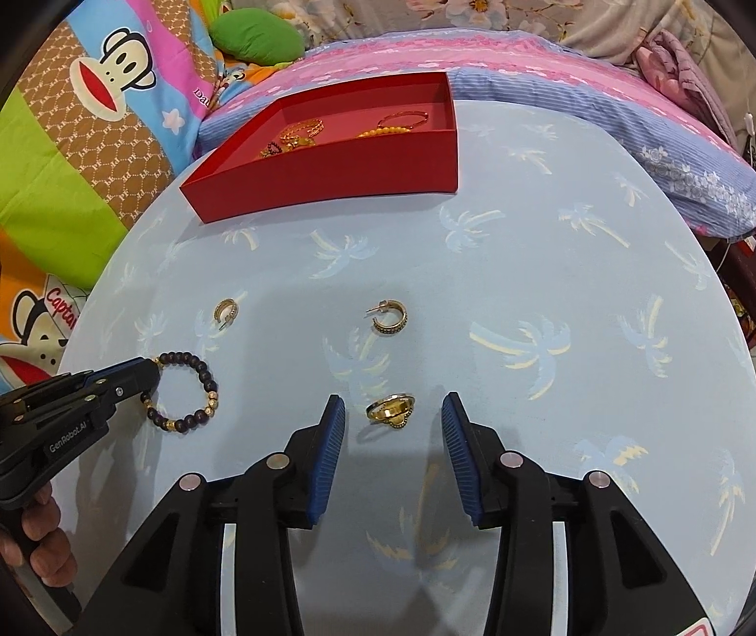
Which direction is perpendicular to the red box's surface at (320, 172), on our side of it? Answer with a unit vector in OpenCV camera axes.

x=-0.13, y=0.86, z=-0.50

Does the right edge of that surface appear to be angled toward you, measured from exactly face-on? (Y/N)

Y

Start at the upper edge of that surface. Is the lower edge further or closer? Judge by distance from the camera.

Further.

